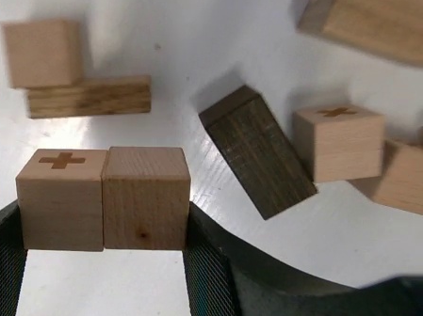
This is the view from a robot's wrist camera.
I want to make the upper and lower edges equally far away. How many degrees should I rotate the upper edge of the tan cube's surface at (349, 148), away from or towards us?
Turn it 19° away from us.
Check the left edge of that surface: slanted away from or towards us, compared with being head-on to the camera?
Towards.
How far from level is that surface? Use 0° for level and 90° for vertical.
0°.
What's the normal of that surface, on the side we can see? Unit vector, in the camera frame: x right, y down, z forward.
x=0.13, y=0.32, z=-0.94
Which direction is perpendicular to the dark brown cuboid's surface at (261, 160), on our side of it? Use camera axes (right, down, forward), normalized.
x=0.12, y=0.32, z=-0.94
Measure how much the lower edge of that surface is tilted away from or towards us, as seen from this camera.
20° away.
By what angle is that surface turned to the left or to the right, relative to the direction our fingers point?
7° left.
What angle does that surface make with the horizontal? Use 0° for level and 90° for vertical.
1°.
